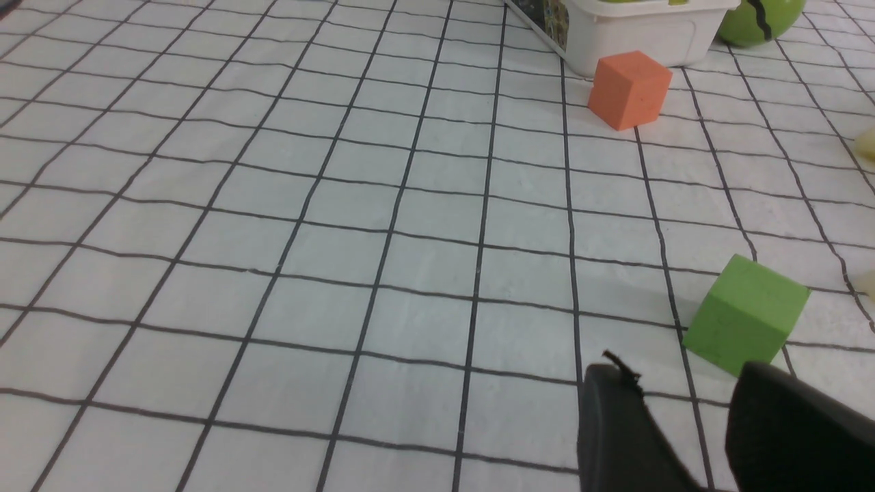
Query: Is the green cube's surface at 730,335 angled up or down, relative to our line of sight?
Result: down
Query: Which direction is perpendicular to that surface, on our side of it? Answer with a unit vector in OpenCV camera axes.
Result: (-0.60, 0.48, -0.64)
